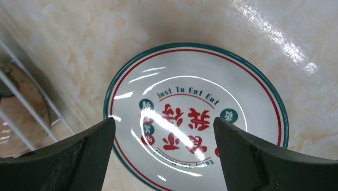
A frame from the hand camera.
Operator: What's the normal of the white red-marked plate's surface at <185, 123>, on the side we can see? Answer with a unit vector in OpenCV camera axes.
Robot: x=-0.25, y=0.36, z=-0.90
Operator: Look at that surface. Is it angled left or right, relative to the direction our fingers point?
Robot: Left.
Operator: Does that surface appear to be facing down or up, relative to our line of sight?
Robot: Down.
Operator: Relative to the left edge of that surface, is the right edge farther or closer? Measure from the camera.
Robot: Closer.
